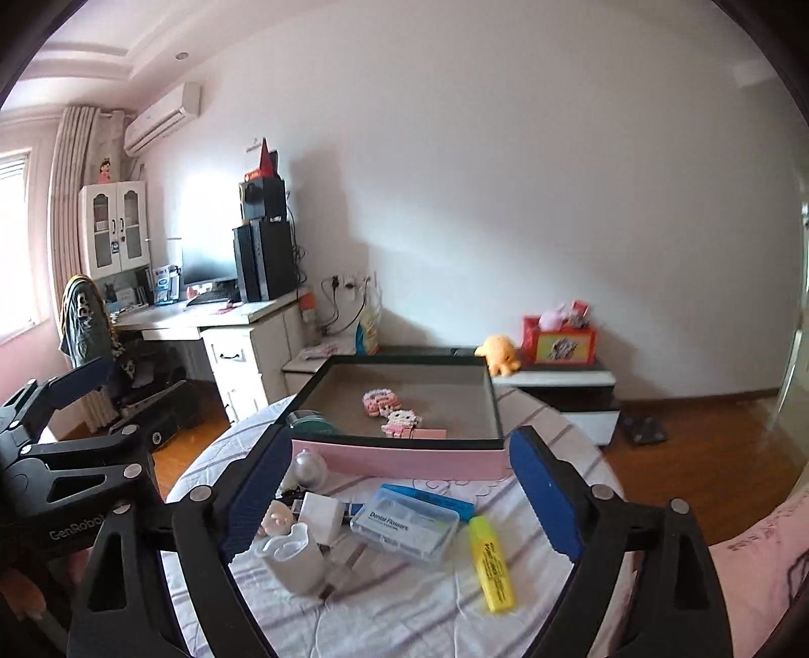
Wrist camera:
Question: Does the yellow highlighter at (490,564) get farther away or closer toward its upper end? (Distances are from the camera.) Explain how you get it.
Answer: Ends: upper (475,514); lower (504,613)
Axis, lower to upper (right, down, forward): x=-0.08, y=-0.33, z=0.94
Result: Farther away

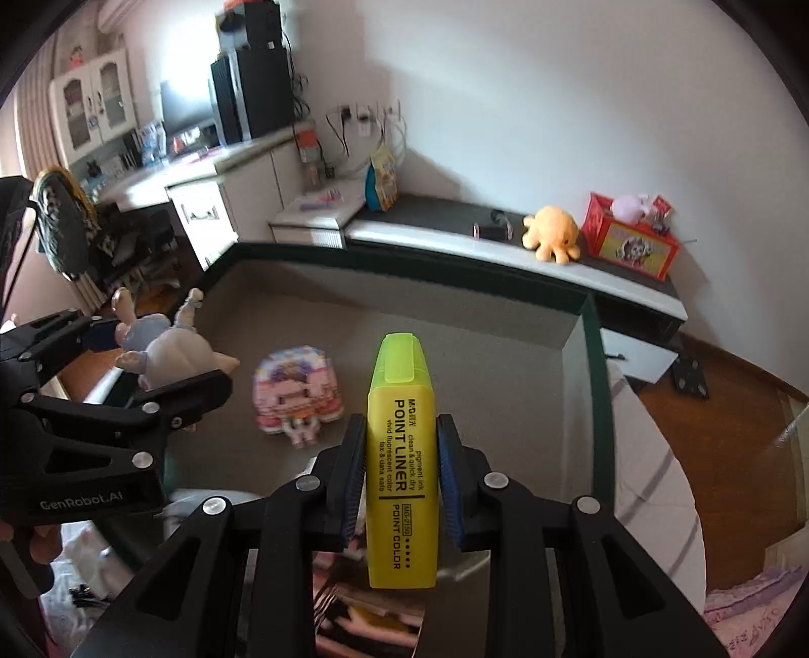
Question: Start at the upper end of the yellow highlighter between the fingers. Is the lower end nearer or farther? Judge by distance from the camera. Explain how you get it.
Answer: Ends: lower (403,588); upper (401,333)
Axis, upper to lower (right, down, forward): x=0.01, y=0.80, z=-0.60
Result: Nearer

